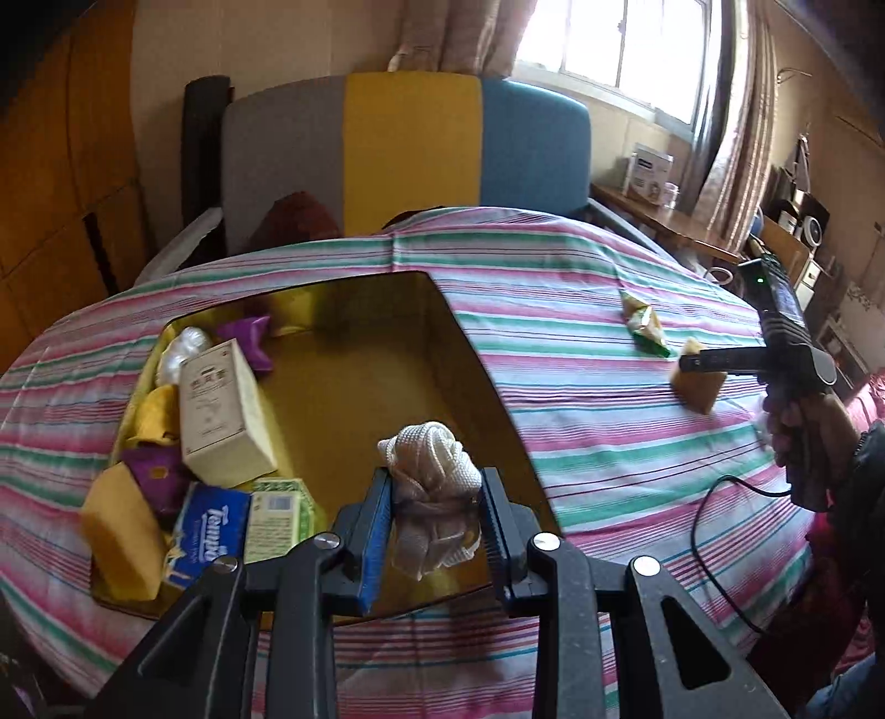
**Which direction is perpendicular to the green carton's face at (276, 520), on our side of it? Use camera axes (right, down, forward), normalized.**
[0.05, -0.76, -0.65]

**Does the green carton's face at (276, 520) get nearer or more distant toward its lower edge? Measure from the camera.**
Nearer.

